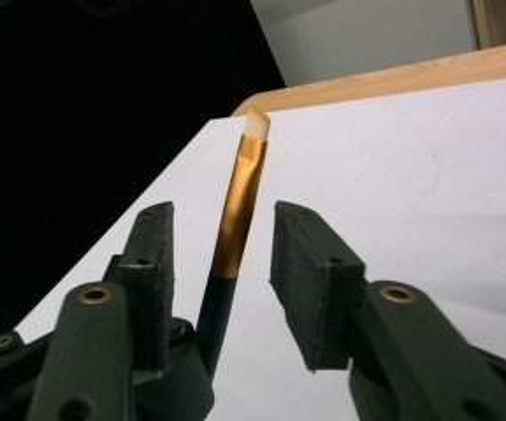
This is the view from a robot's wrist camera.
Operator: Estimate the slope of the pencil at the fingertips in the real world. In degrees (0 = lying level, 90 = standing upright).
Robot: 45°
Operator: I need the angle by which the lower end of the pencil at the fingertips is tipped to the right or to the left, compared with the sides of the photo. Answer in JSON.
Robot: {"direction": "left", "degrees": 13}
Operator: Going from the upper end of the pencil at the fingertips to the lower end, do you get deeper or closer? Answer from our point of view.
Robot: deeper
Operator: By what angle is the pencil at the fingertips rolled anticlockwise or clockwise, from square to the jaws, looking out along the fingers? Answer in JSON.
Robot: {"direction": "clockwise", "degrees": 10}
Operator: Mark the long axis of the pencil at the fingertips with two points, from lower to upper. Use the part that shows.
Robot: <202, 375> and <261, 110>
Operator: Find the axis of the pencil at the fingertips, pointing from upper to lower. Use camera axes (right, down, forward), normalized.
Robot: [-0.22, 0.94, 0.26]
